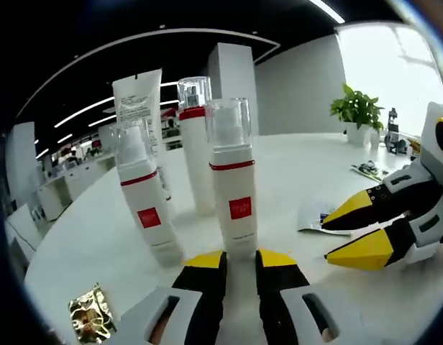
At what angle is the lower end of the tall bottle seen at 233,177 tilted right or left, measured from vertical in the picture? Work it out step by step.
Ends: lower 241,256; upper 225,98
Result: Right by 6 degrees.
